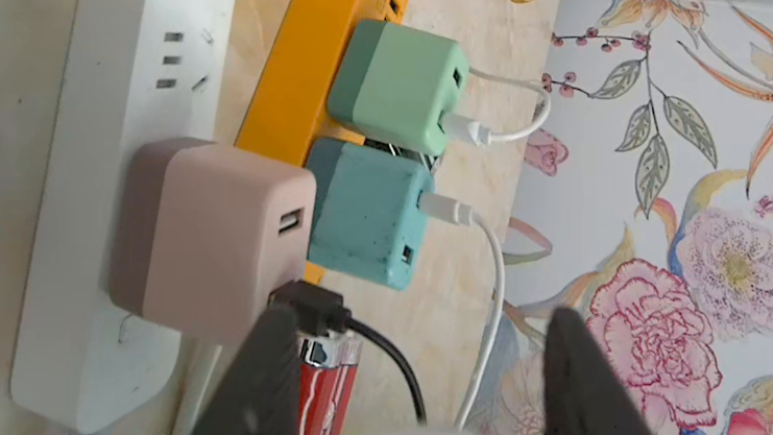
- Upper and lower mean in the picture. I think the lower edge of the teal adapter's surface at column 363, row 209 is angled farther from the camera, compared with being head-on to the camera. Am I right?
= Nope.
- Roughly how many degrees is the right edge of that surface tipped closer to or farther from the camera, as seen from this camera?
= Closer by 19°.
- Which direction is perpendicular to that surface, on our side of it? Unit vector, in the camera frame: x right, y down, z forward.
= x=-0.29, y=-0.19, z=-0.94
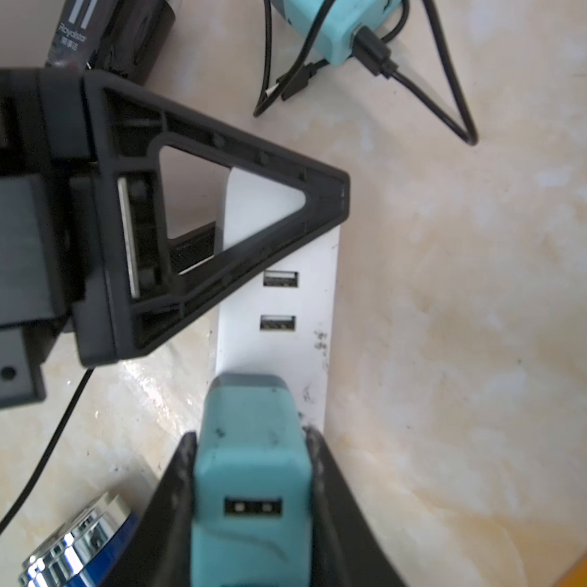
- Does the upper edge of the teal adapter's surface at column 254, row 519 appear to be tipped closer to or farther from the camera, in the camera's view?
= Closer.
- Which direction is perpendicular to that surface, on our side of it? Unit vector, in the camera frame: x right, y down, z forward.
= x=0.17, y=0.11, z=-0.98
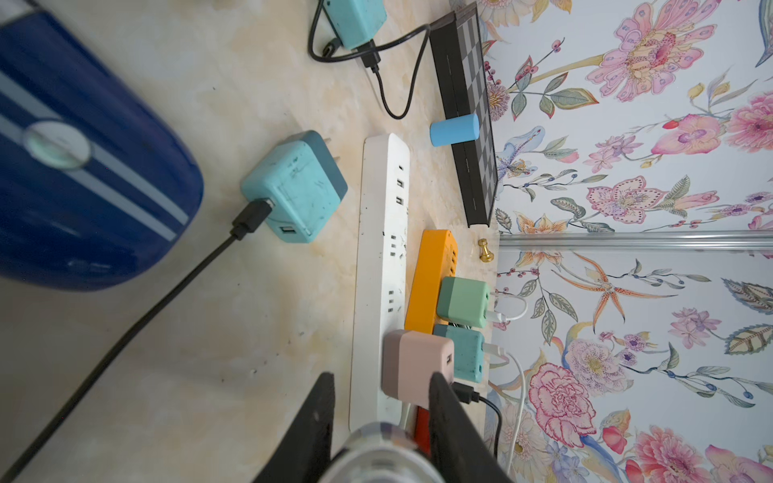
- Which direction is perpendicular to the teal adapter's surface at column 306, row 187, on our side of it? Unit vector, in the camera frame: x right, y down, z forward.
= x=0.85, y=0.01, z=-0.53
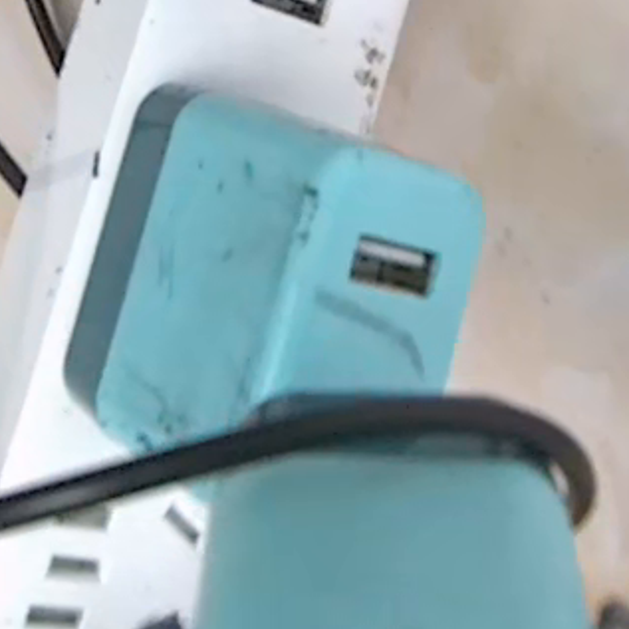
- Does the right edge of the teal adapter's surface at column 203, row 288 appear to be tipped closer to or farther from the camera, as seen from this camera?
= Closer.
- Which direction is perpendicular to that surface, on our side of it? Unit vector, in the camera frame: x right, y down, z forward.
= x=-0.55, y=-0.02, z=-0.83
